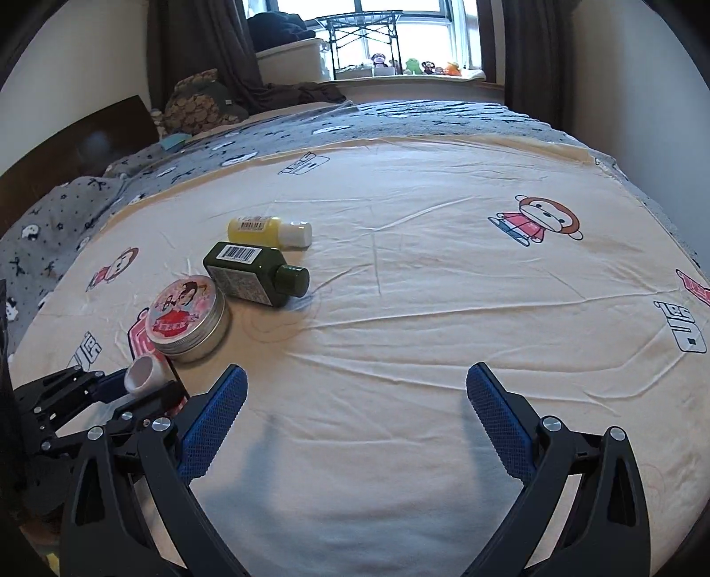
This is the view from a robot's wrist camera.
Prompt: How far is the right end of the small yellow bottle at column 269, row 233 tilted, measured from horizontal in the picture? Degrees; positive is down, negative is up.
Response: 7

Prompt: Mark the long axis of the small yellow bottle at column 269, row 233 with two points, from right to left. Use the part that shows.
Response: column 312, row 238 and column 227, row 228

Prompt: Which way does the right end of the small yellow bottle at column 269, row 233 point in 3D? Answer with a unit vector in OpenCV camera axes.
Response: x=0.98, y=0.17, z=-0.05

